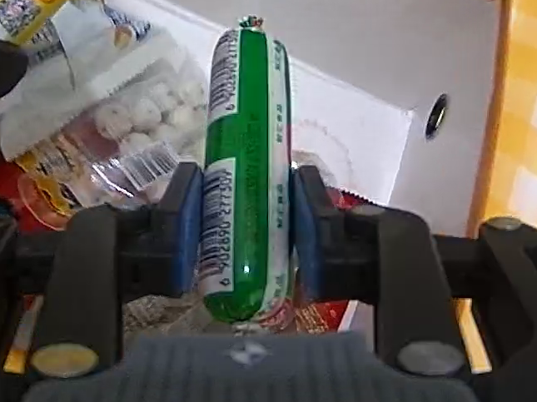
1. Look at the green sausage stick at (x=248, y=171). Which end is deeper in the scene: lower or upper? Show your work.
Ends: lower (x=238, y=323); upper (x=257, y=18)
Axis, upper to lower (right, down, forward): x=-0.04, y=0.90, z=-0.43
Result: Upper.
